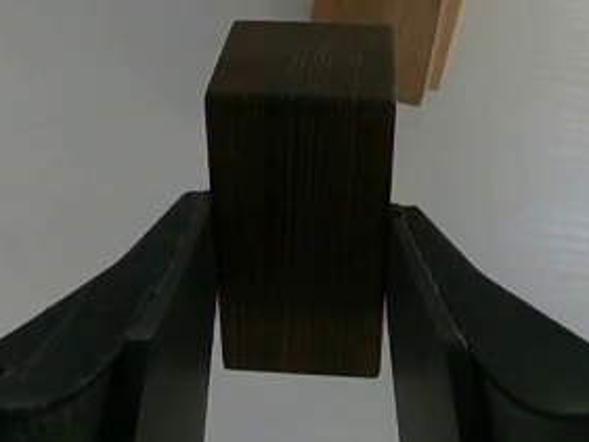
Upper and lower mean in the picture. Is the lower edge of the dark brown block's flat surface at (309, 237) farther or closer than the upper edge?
farther
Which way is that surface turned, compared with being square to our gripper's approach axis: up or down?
up
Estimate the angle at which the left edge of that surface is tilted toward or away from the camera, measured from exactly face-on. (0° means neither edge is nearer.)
8° away
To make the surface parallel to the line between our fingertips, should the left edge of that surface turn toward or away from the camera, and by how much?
turn it 7° toward the camera
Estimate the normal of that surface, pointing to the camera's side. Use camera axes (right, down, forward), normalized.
(-0.12, 0.58, -0.80)
